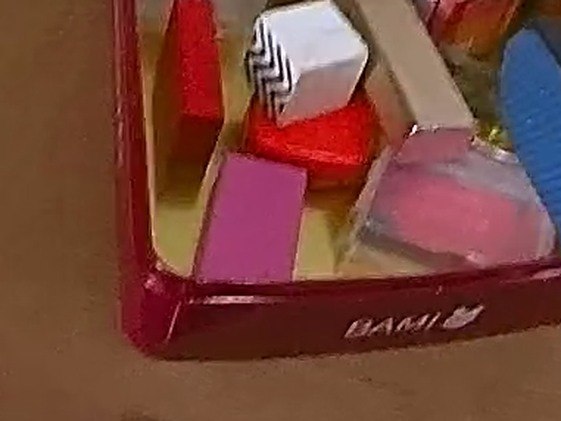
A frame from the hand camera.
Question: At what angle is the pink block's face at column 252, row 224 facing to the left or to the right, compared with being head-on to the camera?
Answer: Right by 9 degrees

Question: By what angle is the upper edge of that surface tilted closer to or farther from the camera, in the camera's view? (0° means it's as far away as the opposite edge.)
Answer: Farther by 31 degrees

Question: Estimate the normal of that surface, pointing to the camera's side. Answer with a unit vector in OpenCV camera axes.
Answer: [0.16, -0.52, -0.84]

